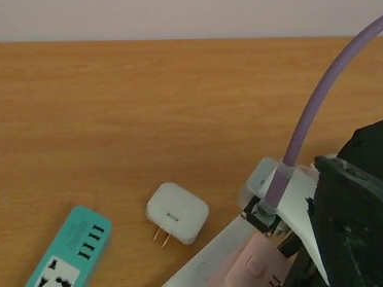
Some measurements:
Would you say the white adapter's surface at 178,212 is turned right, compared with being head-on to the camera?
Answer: Yes.
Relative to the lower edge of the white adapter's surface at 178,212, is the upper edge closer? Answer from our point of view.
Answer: No.
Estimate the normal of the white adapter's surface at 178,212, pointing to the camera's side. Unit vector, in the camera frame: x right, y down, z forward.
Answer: [0.20, -0.63, -0.75]
